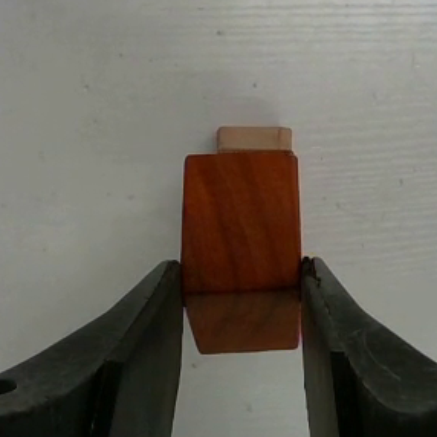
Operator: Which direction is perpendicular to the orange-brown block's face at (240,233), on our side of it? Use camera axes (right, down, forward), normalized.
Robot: x=-0.12, y=-0.32, z=-0.94
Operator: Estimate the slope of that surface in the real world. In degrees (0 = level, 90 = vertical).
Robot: 27 degrees
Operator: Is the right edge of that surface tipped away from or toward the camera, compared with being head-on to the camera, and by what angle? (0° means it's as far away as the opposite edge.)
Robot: 5 degrees toward
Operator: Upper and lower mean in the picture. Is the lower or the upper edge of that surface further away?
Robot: upper
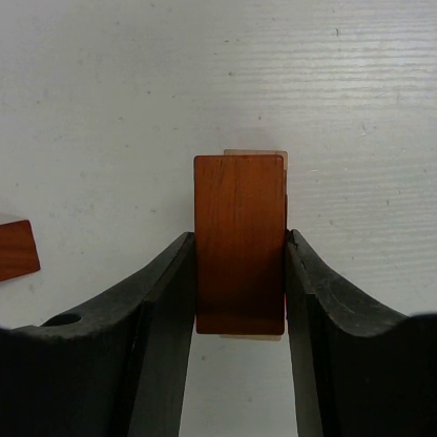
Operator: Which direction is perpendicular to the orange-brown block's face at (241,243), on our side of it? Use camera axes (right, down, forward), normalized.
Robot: x=-0.14, y=0.15, z=-0.98
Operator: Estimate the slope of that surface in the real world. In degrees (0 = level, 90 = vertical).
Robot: 3 degrees
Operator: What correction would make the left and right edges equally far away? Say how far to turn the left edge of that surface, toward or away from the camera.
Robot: turn it 5 degrees toward the camera
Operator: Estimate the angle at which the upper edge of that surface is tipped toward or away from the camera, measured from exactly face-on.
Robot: 12 degrees toward
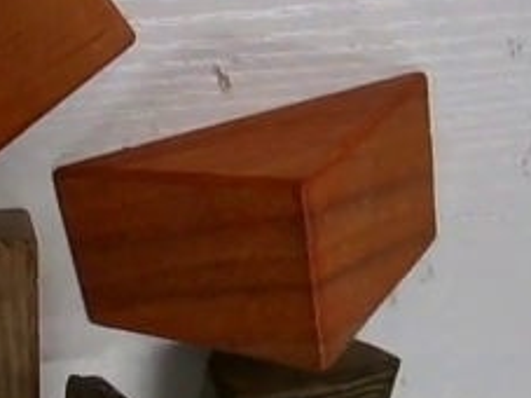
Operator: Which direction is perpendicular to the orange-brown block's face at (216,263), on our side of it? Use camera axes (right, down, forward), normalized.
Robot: x=-0.45, y=0.39, z=-0.81
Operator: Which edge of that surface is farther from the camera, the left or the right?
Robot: left
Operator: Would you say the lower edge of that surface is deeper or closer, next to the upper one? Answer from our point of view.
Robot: deeper
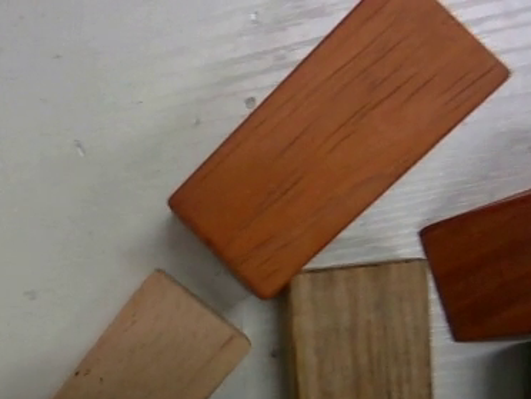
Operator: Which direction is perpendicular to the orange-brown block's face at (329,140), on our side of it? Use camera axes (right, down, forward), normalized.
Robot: x=0.11, y=-0.07, z=-0.99
